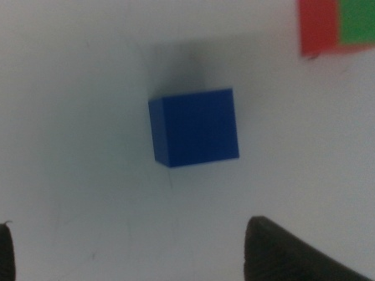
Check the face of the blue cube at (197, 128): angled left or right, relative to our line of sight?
Right
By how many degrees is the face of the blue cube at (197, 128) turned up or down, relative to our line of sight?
0°
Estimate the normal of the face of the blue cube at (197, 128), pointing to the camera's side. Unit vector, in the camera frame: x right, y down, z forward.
(0.27, 0.03, -0.96)
